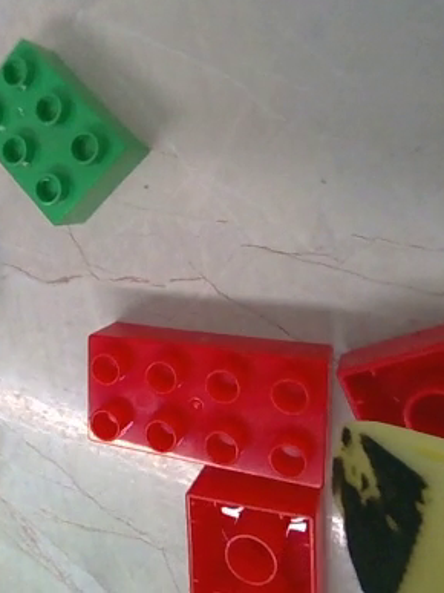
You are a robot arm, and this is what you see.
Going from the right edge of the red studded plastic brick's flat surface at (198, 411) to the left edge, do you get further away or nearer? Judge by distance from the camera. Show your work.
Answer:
Normal (right, down, forward): [-0.24, 0.15, -0.96]
Result: Further away
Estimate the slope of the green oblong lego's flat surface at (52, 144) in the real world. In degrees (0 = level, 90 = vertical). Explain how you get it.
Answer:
Normal (right, down, forward): [-0.22, 0.17, -0.96]
Up: [-0.22, 0.16, -0.96]
Result: 1 degree
